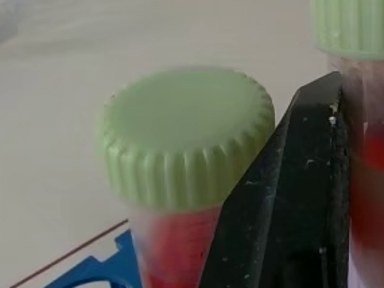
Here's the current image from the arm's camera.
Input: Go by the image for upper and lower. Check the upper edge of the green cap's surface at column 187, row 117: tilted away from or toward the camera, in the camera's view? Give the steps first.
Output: Normal (right, down, forward): [-0.11, -0.73, -0.67]
Result: away
